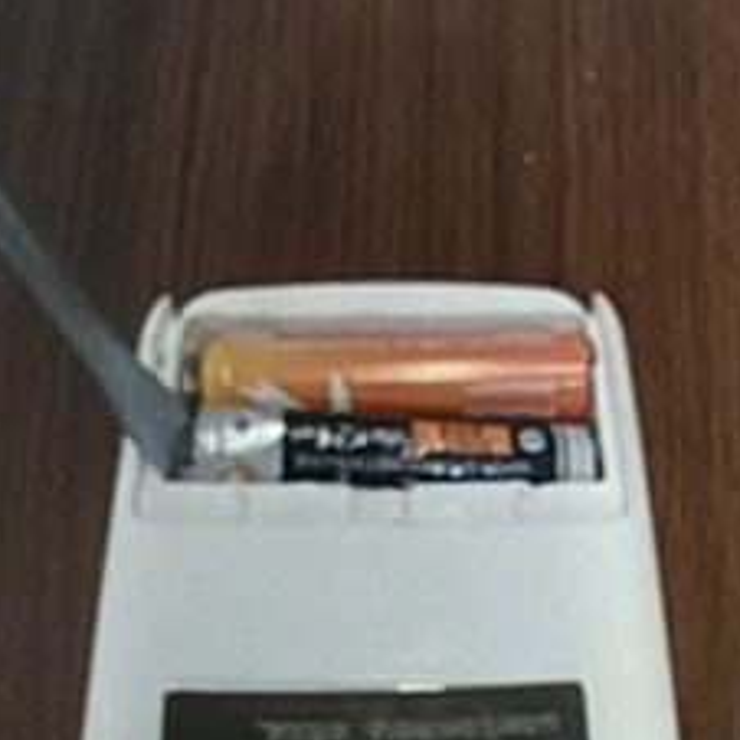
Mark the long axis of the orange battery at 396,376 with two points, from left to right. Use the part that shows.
200,371 and 591,378
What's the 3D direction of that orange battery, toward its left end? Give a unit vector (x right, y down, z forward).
[-1.00, -0.02, 0.06]
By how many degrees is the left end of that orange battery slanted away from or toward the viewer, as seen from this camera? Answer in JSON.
{"direction": "away", "degrees": 2}
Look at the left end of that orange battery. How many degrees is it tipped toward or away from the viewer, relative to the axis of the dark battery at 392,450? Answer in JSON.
{"direction": "away", "degrees": 1}
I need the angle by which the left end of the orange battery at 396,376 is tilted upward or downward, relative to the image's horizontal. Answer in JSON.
{"direction": "up", "degrees": 1}
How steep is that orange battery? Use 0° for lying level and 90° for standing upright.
21 deg
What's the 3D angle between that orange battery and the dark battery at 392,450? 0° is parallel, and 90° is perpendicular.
2 deg
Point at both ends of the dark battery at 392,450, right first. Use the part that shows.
598,457 and 186,440
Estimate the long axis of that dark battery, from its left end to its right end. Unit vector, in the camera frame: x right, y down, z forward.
[1.00, 0.04, -0.03]
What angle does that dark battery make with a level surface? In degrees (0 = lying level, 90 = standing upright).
22 deg
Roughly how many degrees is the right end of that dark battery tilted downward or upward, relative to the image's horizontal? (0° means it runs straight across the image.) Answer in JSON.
{"direction": "down", "degrees": 2}
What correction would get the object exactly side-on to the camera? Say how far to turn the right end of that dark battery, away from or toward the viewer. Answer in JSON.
{"turn": "away", "degrees": 1}
